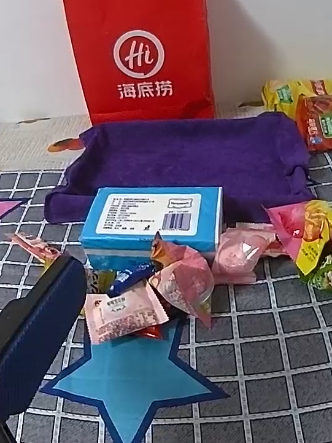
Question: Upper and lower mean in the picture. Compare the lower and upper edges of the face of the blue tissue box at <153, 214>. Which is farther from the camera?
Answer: Upper

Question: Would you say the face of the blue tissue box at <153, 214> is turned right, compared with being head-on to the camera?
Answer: No

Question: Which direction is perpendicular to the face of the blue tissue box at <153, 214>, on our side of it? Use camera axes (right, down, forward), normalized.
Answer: (-0.17, -0.68, -0.72)

